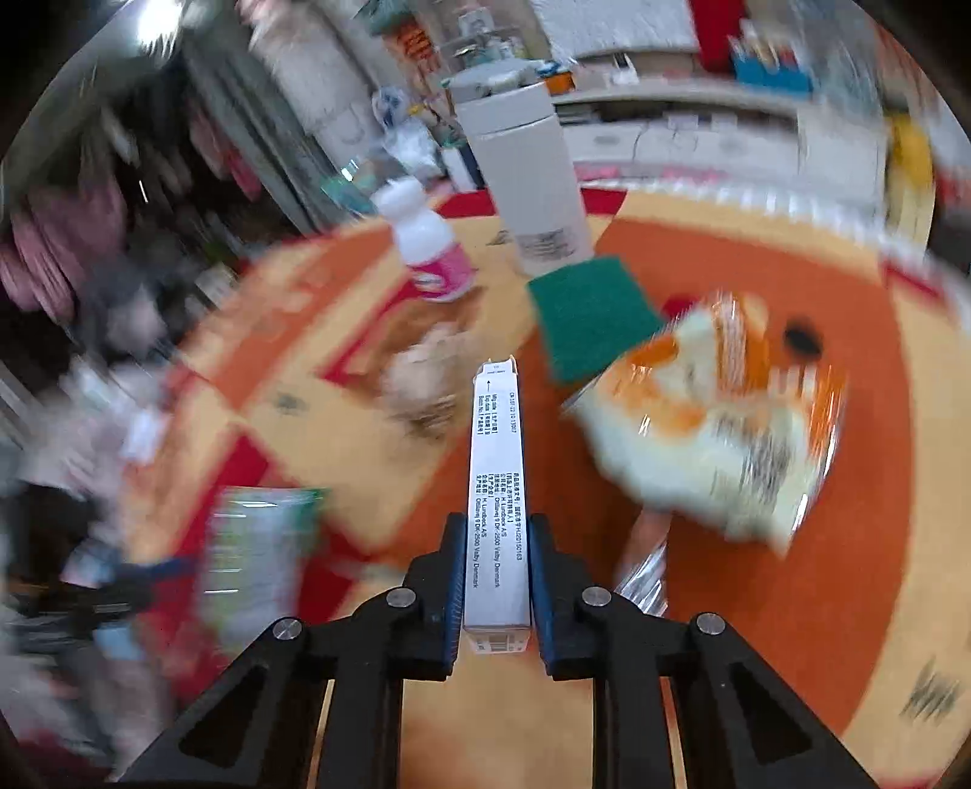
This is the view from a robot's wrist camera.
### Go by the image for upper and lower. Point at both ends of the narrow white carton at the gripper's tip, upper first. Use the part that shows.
(497,357) and (497,653)

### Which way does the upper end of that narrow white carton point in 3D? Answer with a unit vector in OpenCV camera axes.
[0.02, -0.67, 0.74]

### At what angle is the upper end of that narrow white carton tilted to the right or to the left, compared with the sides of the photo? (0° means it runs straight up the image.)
0°.

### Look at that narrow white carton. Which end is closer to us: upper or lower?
Lower.

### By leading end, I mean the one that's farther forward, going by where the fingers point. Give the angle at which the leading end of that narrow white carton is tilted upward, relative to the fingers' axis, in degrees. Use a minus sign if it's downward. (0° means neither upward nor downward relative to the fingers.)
33

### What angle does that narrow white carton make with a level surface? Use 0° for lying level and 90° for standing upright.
8°.

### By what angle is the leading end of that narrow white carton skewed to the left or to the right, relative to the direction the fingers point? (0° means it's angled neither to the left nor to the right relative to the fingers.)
Right by 1°.

